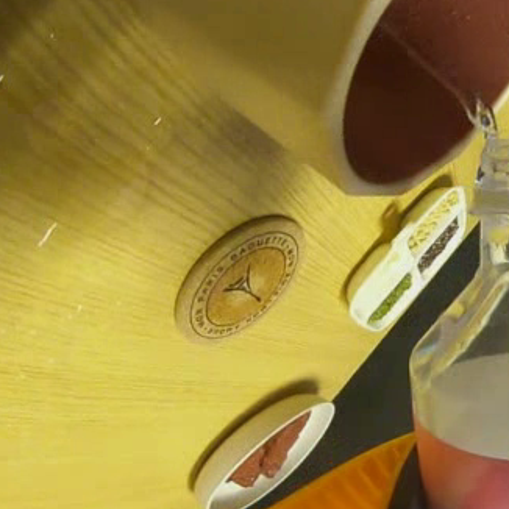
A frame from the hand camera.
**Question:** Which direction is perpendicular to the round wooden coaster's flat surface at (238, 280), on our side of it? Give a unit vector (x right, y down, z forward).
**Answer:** x=0.64, y=0.47, z=-0.61

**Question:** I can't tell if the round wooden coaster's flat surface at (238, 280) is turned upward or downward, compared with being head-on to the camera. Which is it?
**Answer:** Downward.

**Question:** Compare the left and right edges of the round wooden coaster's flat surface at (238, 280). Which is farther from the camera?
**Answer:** The right edge.

